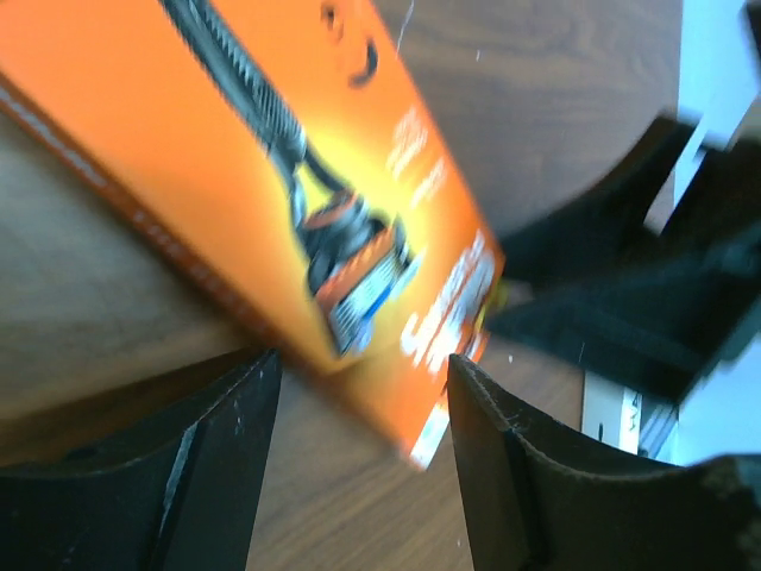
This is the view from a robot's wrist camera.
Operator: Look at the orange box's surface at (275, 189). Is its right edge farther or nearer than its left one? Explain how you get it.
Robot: Normal (right, down, forward): (0.71, 0.11, -0.69)
Result: Farther.
